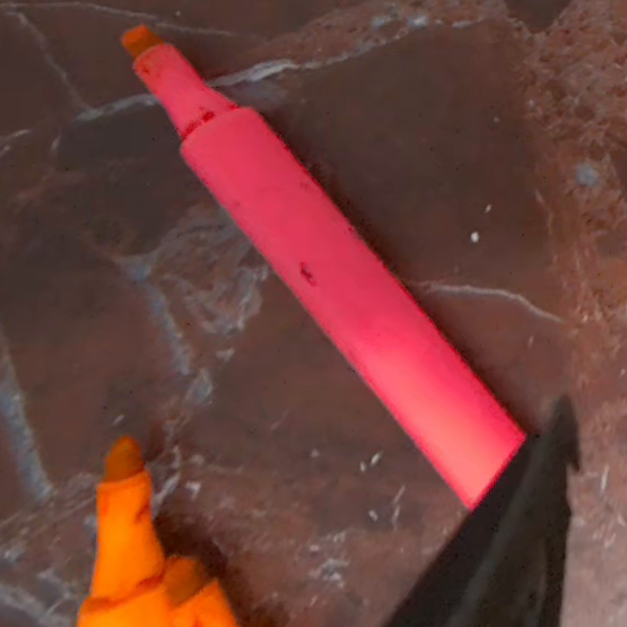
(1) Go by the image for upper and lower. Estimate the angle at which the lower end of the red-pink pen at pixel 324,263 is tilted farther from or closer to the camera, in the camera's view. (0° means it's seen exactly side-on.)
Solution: closer to the camera by 9 degrees
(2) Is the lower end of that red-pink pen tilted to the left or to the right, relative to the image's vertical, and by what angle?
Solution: to the right by 39 degrees
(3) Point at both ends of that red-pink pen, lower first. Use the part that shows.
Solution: 499,476 and 133,29
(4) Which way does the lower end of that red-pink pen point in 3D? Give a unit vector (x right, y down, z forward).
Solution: (0.63, 0.77, -0.11)
